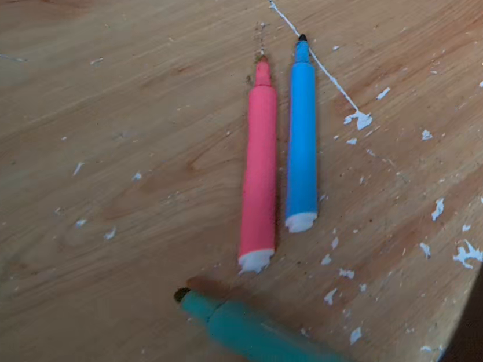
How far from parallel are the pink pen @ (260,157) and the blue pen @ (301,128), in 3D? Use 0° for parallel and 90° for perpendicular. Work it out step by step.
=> Ends: upper (264,56); lower (256,272)
Axis, lower to upper (right, down, forward): (-0.05, -0.93, 0.38)
Other ends: upper (302,34); lower (300,231)
Other axis, lower to upper: (-0.03, -0.93, 0.37)
Result: 1°
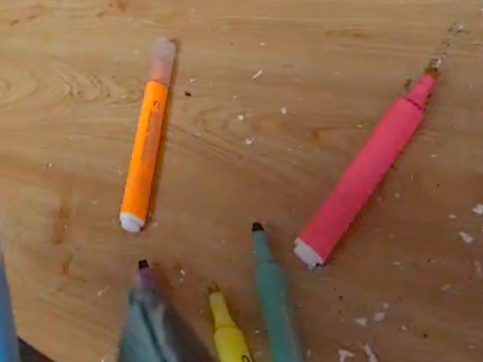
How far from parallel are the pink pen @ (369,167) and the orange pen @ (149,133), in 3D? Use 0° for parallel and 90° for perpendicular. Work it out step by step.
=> Ends: upper (438,70); lower (302,262)
Axis, lower to upper (right, down, forward): (0.61, -0.77, 0.20)
Other ends: upper (166,38); lower (130,232)
Other axis, lower to upper: (0.14, -0.86, 0.48)
Result: 33°
